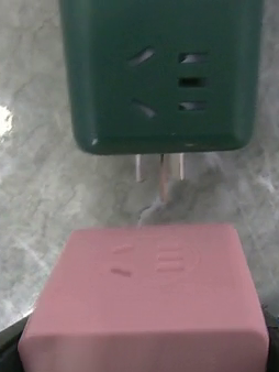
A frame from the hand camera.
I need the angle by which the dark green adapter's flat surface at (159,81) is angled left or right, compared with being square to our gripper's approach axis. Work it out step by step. Normal (right, down, forward): [-0.01, 0.29, -0.96]
Fingers: [0.05, -0.65, 0.76]
Result: Right by 4°.
